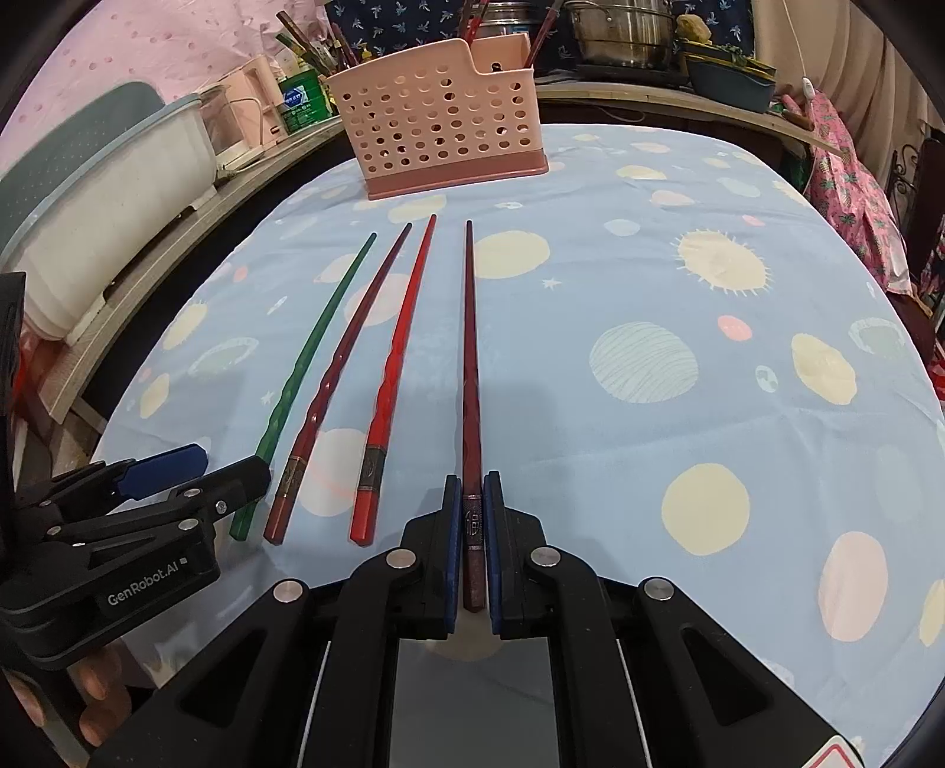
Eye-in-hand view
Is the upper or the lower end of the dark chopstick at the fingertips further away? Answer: the upper end
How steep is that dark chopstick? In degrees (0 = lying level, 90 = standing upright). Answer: 2°
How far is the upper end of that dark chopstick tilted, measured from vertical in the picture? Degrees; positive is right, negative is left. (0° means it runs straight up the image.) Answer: -1
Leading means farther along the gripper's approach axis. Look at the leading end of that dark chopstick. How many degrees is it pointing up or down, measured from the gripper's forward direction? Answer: 37° up
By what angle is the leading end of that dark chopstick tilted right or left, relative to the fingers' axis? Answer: 2° left
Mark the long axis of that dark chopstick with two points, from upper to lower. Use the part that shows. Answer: (467, 221) and (475, 612)
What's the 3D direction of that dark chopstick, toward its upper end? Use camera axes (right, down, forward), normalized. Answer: [-0.02, -0.76, 0.65]
